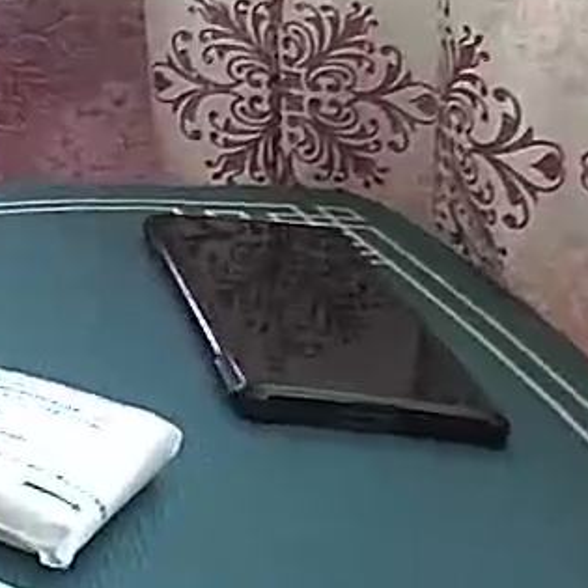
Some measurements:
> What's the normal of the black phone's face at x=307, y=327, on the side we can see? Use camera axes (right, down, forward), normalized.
x=0.12, y=-0.94, z=-0.33
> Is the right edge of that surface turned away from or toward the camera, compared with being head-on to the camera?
away from the camera
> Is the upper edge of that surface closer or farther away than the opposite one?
farther away
